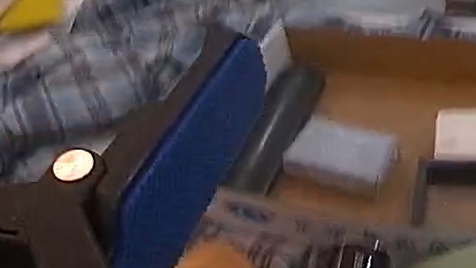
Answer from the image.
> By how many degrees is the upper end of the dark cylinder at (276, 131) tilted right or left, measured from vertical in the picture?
27 degrees right
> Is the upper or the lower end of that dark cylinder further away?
upper
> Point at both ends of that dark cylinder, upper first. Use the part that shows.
(311, 64) and (242, 197)
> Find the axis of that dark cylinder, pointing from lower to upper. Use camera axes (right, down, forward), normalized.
(0.41, -0.67, 0.62)
